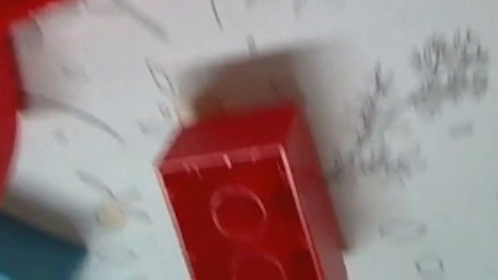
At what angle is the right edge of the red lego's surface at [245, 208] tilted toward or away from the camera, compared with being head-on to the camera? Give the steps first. Normal (right, down, forward): [-0.07, 0.41, -0.91]
Result: toward by 5 deg
